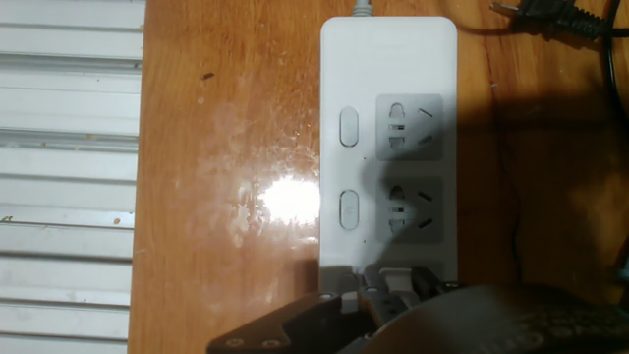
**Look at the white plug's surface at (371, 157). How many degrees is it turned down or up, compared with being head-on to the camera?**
4 degrees up.

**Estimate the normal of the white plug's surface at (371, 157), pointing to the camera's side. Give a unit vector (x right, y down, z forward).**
x=-0.03, y=-0.02, z=-1.00

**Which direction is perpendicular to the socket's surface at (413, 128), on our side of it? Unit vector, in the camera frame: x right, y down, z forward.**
x=-0.03, y=-0.02, z=-1.00

